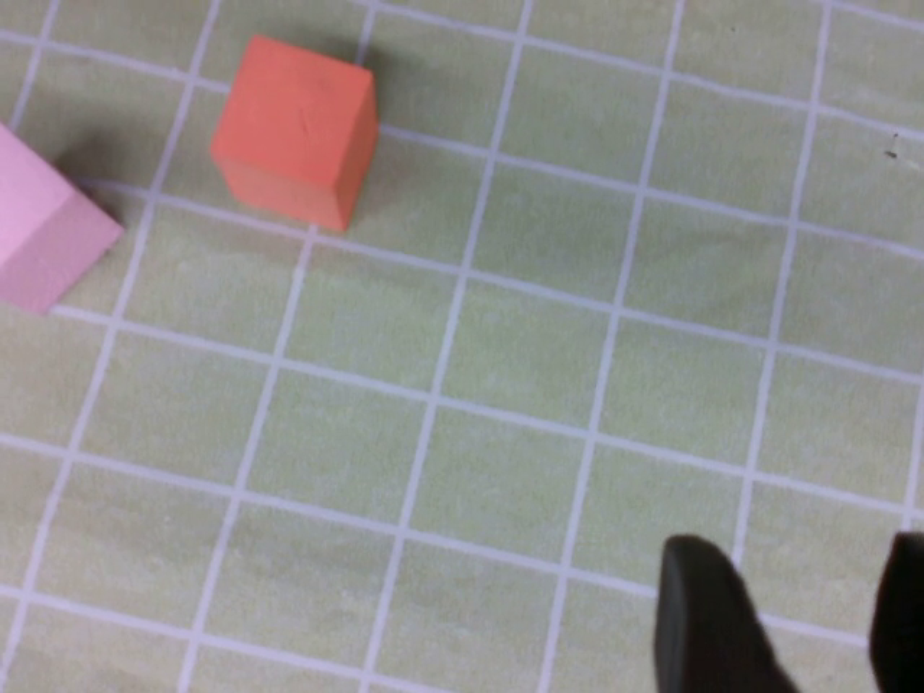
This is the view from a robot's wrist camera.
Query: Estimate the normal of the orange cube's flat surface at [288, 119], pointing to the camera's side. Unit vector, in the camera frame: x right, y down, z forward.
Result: x=0.05, y=-0.18, z=-0.98
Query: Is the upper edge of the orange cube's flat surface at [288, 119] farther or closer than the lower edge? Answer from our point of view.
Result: Farther
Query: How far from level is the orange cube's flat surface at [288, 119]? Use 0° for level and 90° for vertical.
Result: 3 degrees
